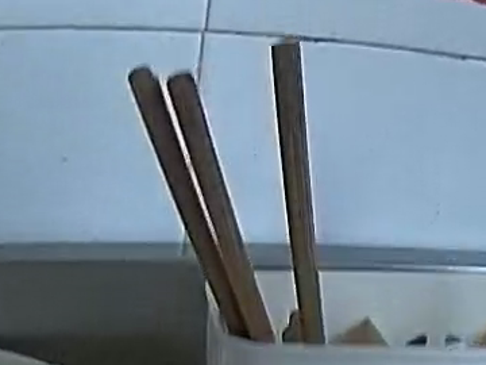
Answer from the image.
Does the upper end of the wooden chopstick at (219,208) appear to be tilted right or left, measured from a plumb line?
Left
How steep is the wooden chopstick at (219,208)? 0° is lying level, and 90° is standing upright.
63°
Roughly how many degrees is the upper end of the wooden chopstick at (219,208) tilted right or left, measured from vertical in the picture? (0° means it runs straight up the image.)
18° left
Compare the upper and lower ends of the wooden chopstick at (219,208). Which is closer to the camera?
Upper
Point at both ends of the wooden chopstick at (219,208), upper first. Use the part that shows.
(177,72) and (266,344)
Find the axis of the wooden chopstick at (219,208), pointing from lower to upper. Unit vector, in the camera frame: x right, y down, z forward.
x=-0.24, y=-0.79, z=-0.57
